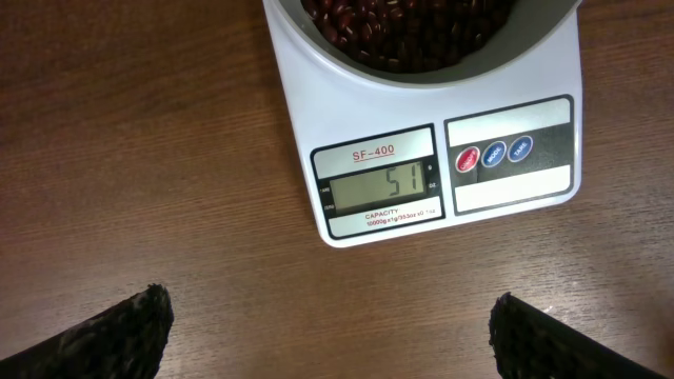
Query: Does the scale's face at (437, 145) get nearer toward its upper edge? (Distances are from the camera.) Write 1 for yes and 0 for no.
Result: 1
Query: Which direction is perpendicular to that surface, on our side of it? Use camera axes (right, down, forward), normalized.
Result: [0.00, 0.28, -0.96]
